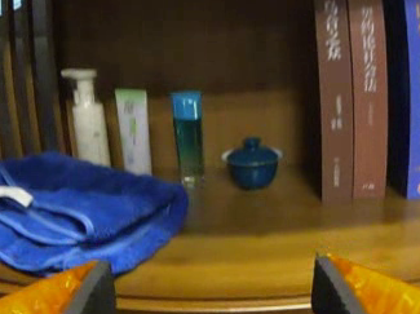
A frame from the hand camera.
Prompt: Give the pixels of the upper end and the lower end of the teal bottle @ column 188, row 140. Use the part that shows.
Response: column 184, row 91 and column 193, row 188

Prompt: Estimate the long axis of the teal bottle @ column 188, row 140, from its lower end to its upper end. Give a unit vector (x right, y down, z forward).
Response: [-0.06, -0.89, -0.45]

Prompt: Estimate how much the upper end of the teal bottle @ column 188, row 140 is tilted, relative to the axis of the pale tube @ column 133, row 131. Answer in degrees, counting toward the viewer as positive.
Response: 16

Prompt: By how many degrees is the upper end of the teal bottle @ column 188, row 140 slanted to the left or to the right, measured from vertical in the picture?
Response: 5 degrees to the left

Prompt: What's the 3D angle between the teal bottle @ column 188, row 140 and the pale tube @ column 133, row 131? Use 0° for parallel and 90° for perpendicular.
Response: 16 degrees

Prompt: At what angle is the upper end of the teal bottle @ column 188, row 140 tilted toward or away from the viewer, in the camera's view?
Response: 25 degrees toward the viewer

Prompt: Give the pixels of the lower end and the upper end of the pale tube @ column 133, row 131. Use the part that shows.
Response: column 138, row 176 and column 129, row 87

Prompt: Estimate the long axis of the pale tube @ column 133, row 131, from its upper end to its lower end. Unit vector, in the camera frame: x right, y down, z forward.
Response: [0.07, 0.98, 0.20]

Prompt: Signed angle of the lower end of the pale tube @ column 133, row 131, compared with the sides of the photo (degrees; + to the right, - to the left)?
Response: 6

